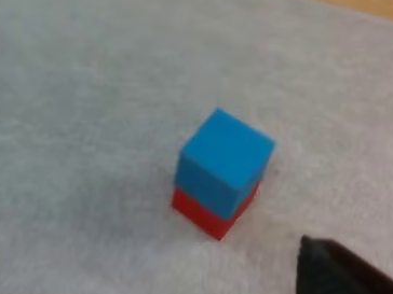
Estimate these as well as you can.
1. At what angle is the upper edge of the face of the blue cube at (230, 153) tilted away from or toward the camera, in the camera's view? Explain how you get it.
Normal (right, down, forward): (0.13, -0.53, -0.84)
Result: away by 32 degrees
